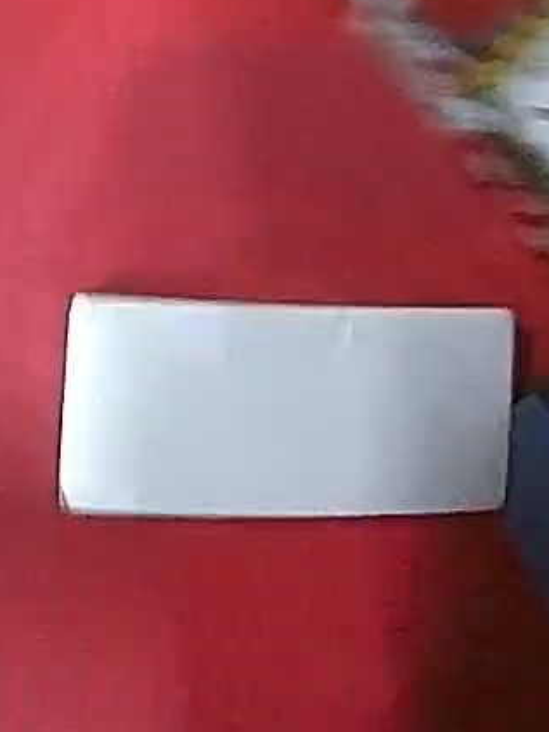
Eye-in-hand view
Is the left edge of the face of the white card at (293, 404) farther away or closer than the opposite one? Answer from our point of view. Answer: closer
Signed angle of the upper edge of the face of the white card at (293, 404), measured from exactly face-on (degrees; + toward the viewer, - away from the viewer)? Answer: 2
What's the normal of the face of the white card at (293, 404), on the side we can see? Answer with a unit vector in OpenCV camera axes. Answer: x=0.20, y=0.00, z=-0.98
